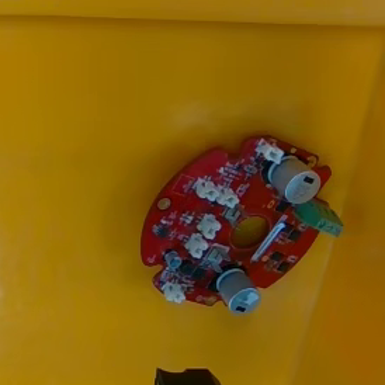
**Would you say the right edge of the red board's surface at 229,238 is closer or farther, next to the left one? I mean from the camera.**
Farther.

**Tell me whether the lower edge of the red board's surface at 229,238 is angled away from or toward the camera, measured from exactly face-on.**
Away.

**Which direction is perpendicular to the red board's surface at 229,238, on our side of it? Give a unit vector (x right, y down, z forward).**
x=0.41, y=0.52, z=-0.75

